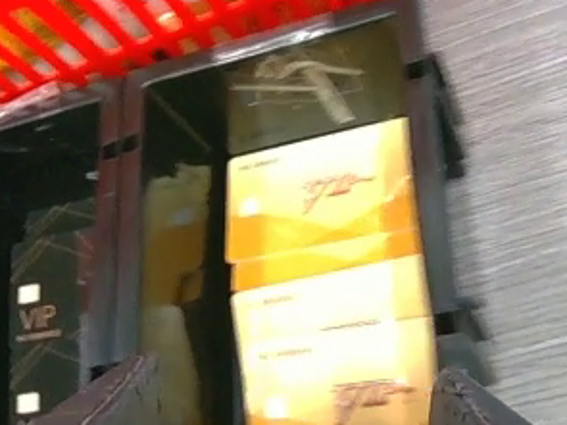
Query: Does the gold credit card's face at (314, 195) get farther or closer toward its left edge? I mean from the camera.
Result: Farther.
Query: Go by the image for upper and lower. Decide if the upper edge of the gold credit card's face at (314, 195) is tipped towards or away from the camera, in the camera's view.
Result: Away.
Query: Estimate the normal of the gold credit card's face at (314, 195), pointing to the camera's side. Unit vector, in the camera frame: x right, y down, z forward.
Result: [-0.37, -0.44, -0.82]
